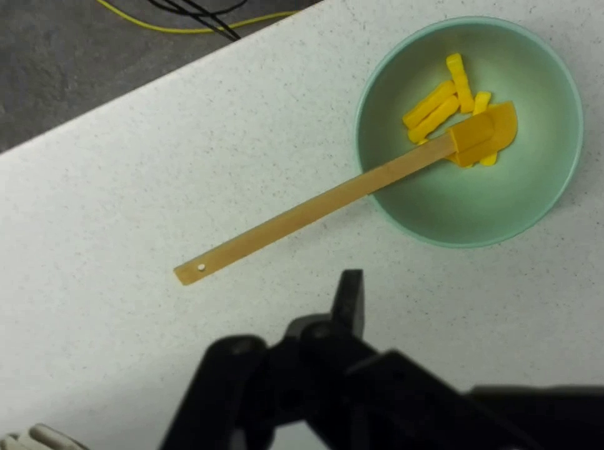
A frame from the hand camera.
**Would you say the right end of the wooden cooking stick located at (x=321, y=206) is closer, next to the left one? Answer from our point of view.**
no

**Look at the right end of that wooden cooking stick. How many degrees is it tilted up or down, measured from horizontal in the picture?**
up by 27°

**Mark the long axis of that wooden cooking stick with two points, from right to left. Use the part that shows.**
(x=453, y=139) and (x=177, y=278)

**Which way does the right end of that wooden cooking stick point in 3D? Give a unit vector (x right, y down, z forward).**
(0.87, -0.46, 0.17)

